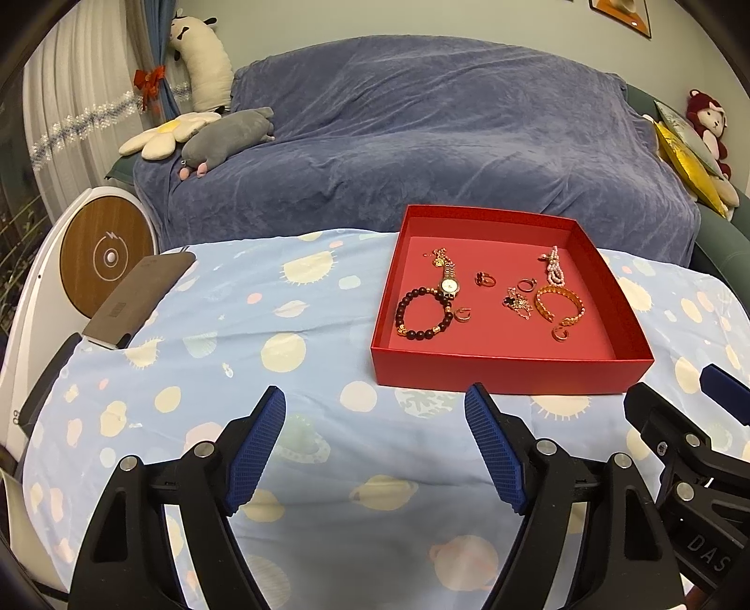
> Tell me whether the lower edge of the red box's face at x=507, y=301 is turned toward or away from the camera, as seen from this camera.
toward the camera
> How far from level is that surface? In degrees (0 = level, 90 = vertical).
1°
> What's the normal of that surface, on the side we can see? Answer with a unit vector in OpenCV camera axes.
[-0.10, -0.72, -0.69]
